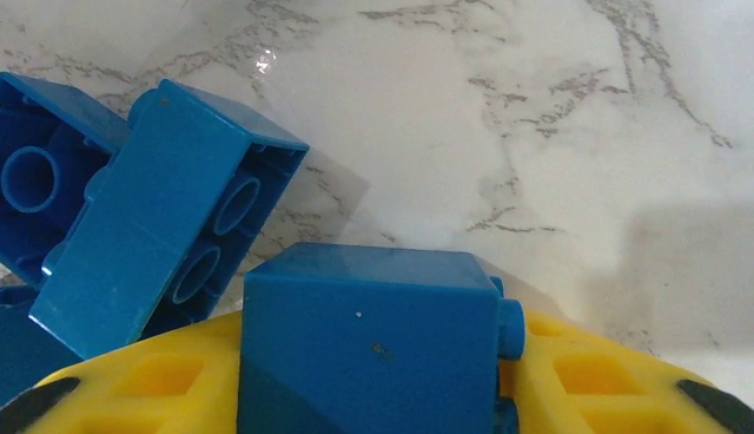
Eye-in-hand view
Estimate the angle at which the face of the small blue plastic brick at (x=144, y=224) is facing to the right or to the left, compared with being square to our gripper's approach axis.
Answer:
To the left by 9°.
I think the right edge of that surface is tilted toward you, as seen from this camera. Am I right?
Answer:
Yep.
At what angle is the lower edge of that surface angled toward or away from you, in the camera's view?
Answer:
Away from me by 6°.
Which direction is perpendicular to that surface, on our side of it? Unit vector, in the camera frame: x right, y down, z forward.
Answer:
[-0.15, 0.08, -0.99]
